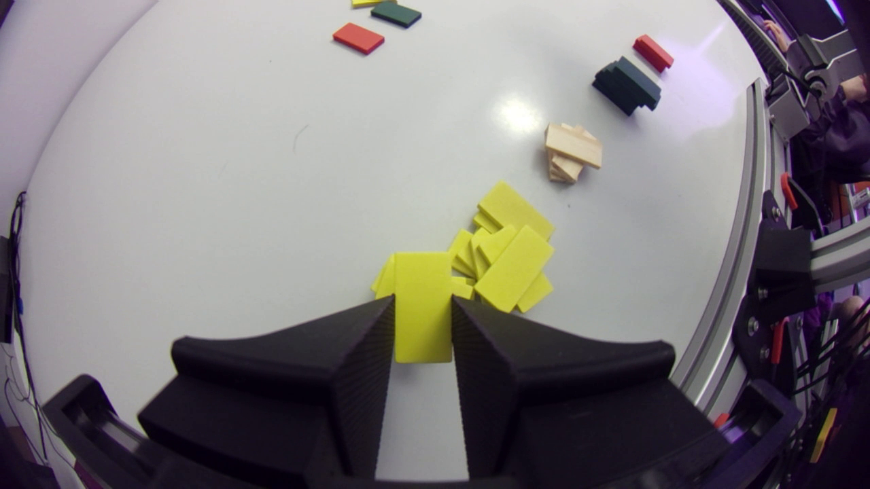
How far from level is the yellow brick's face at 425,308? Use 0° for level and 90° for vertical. 3 degrees.
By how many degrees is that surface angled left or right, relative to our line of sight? Right by 1 degree.
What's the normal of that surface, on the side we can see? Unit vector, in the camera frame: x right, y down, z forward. [0.05, -0.14, -0.99]
